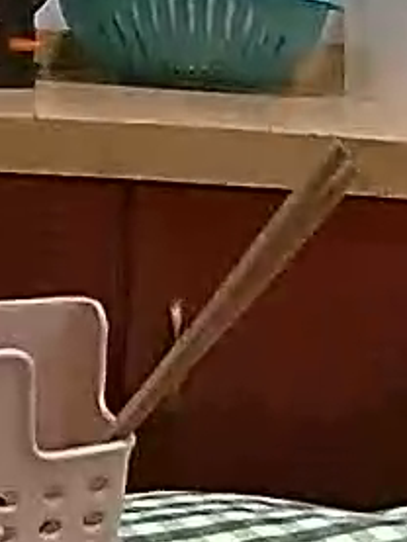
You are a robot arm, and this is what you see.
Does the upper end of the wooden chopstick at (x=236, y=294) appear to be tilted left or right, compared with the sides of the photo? Right.
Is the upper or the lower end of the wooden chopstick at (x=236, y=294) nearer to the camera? The upper end.
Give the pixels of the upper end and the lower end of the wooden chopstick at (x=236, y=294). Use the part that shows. (x=353, y=150) and (x=114, y=435)
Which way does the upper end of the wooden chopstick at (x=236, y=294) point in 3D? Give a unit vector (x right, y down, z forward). x=0.63, y=-0.74, z=-0.24
